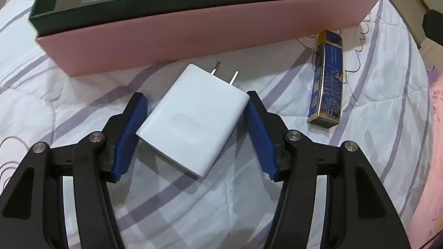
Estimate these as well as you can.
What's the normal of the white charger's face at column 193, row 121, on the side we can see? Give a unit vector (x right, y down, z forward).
x=0.21, y=-0.20, z=-0.96
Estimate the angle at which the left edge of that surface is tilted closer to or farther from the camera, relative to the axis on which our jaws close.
4° closer.
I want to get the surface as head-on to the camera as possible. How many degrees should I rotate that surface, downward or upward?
Turn it 12° down.
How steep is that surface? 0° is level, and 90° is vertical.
2°.
